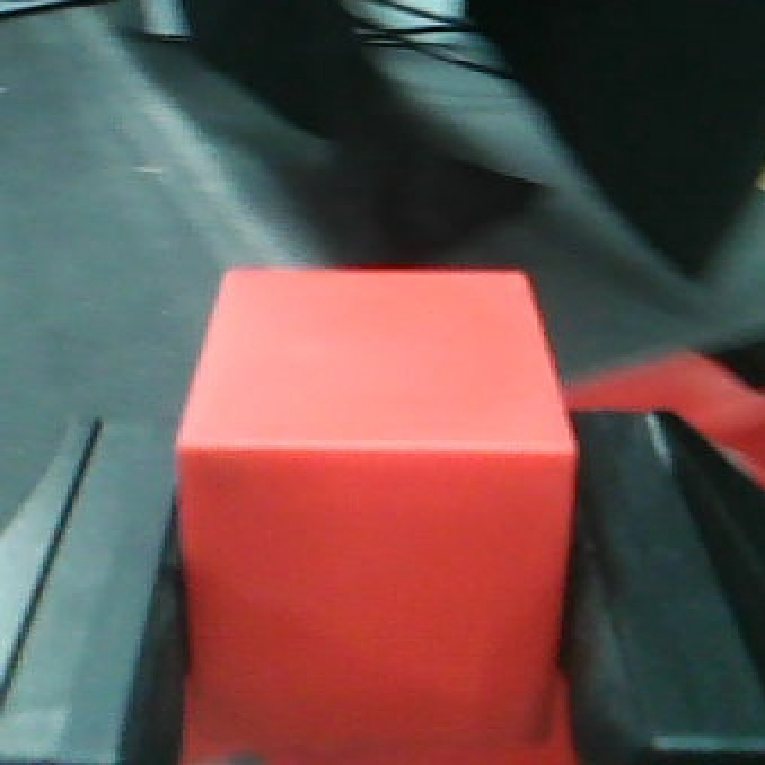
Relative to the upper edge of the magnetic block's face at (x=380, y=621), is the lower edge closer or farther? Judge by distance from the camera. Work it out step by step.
Normal (right, down, forward): [0.01, 0.48, -0.88]
Result: farther

